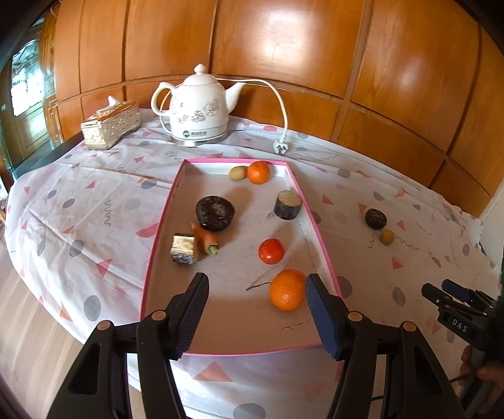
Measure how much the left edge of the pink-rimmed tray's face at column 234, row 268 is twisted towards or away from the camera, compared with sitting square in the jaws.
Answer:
Towards by 7 degrees
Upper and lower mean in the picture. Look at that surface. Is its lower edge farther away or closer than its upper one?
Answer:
Closer
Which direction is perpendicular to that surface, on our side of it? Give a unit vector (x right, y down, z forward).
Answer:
x=0.12, y=-0.74, z=-0.66
